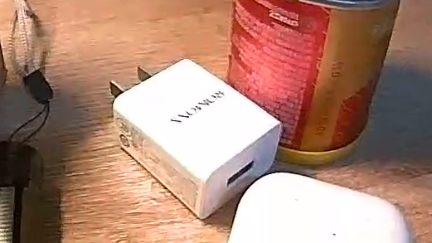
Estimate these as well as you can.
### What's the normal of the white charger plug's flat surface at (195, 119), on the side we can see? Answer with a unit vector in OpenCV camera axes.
[0.04, -0.68, -0.73]

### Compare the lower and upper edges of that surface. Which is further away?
upper

